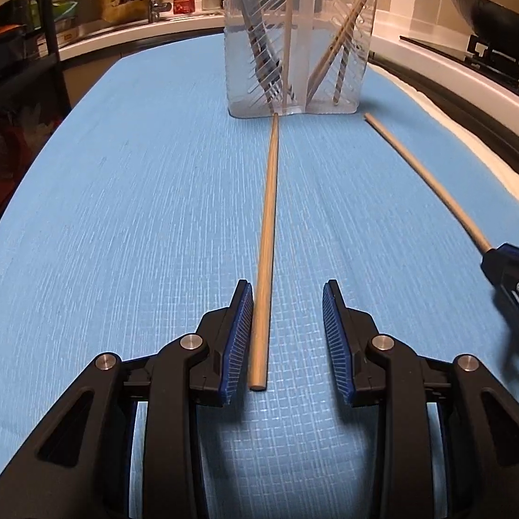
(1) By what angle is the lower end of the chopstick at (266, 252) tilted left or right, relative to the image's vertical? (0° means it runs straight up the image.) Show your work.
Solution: Ends: lower (258, 391); upper (277, 113)
Result: 4° left
